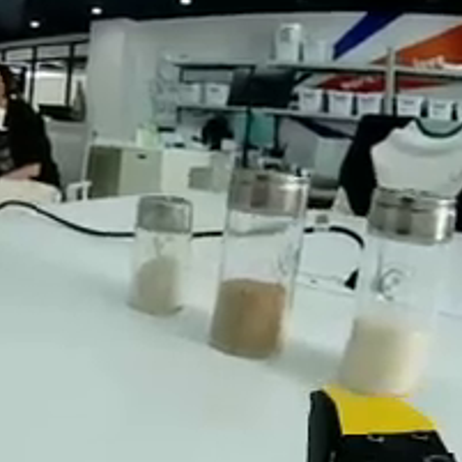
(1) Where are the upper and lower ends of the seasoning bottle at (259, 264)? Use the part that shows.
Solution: (271, 170) and (243, 356)
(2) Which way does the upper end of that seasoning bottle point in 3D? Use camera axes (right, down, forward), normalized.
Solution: [0.13, -0.99, -0.07]
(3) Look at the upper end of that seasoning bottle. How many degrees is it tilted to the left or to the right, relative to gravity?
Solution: 0 degrees
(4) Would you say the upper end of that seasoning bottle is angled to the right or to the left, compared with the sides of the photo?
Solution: right
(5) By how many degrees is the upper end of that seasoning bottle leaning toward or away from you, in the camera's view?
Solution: 8 degrees toward
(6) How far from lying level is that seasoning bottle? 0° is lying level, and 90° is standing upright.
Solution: 85 degrees
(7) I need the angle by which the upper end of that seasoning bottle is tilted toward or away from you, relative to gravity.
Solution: 5 degrees away
